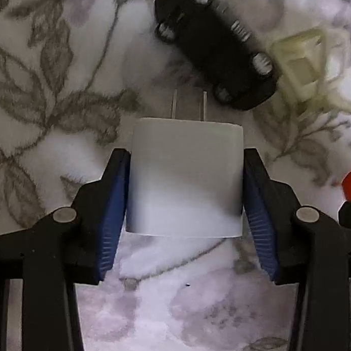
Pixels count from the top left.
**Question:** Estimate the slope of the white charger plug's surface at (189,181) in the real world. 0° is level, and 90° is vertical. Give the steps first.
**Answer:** Normal (right, down, forward): (0.09, 0.12, -0.99)
Up: (0.19, 0.06, -0.98)
Result: 7°

